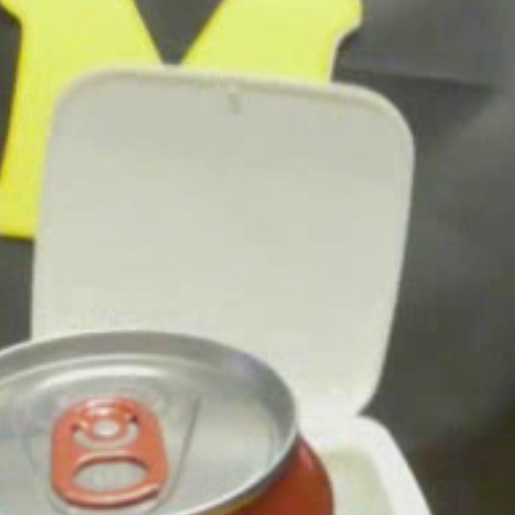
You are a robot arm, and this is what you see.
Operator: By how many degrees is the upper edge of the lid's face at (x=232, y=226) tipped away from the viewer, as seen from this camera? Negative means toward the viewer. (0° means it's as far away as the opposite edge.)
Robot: -4
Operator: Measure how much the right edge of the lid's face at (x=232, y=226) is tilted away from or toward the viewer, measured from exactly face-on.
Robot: 6° toward
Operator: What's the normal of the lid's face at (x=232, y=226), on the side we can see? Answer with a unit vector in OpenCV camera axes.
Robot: [-0.07, 0.12, -0.99]
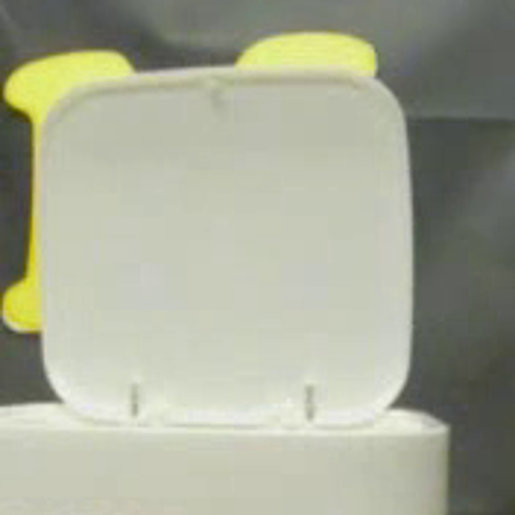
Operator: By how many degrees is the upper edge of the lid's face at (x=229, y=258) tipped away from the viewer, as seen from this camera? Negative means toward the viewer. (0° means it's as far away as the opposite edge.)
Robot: 4
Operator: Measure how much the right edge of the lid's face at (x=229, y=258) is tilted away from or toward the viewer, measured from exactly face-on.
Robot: 11° toward
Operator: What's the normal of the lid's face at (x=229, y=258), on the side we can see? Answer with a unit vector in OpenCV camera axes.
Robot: [-0.17, -0.08, -0.98]
